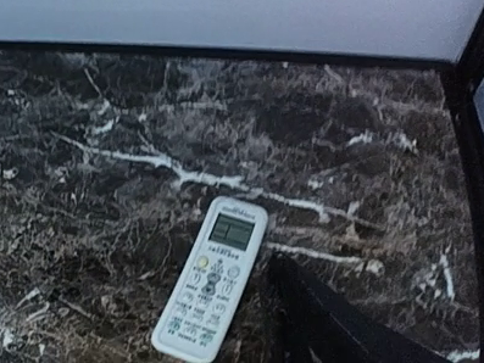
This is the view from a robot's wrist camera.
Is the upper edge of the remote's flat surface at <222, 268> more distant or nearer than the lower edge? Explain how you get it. Normal (right, down, forward): [0.07, -0.47, -0.88]
Result: more distant
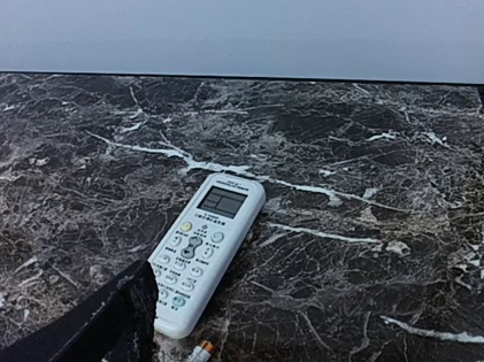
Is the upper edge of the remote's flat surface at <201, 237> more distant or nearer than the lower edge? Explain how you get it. Normal (right, down, forward): [-0.14, -0.70, -0.70]
Result: more distant
